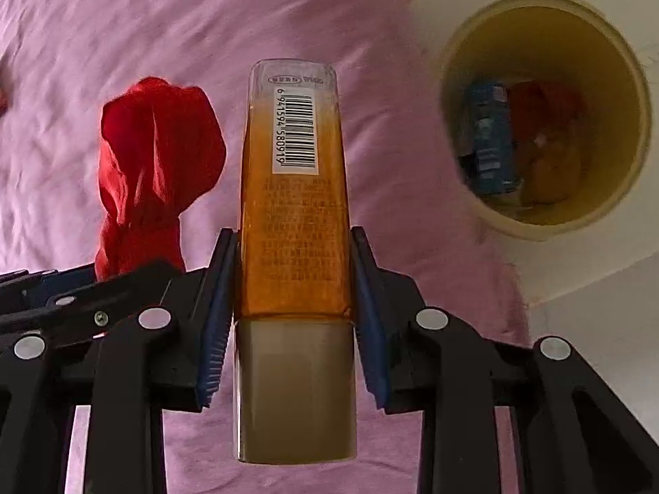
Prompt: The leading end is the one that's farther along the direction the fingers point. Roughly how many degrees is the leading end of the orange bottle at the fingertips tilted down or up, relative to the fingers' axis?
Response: 45° up

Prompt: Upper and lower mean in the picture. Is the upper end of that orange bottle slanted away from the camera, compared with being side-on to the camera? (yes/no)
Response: yes

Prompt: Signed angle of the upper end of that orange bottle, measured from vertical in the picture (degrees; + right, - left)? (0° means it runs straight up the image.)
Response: 1

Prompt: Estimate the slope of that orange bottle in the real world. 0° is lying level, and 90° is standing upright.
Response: 20°

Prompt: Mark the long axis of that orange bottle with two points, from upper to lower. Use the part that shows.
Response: <299, 59> and <292, 463>

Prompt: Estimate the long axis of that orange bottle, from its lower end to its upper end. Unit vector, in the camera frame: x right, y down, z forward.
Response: [-0.01, -0.97, 0.25]

